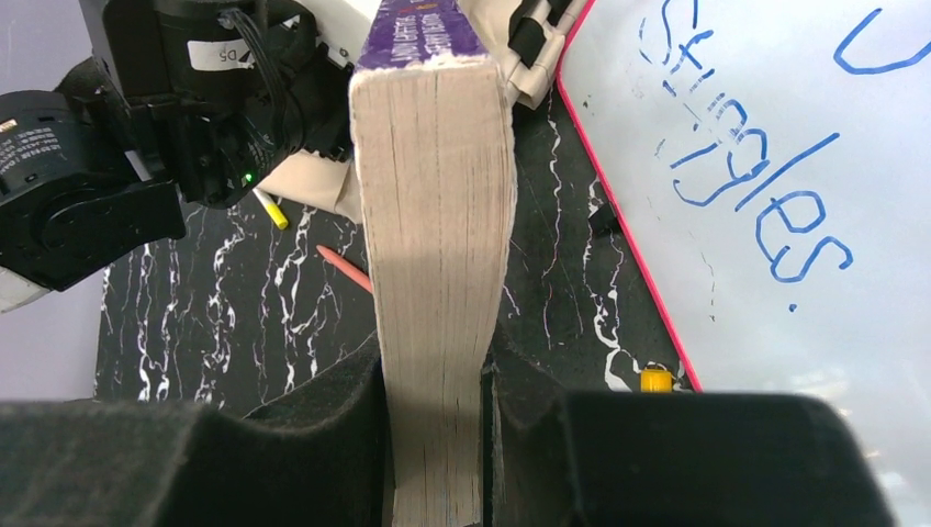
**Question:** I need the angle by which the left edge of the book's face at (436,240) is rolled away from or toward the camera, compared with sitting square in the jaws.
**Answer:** 4 degrees toward

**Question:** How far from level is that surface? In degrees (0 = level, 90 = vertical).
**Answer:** 47 degrees

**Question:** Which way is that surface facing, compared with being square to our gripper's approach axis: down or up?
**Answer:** Up

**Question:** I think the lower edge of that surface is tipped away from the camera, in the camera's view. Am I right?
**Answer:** Yes

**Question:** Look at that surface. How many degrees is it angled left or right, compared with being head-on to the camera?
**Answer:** 2 degrees right

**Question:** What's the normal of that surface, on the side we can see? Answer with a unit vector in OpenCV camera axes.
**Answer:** (0.09, 0.51, -0.86)

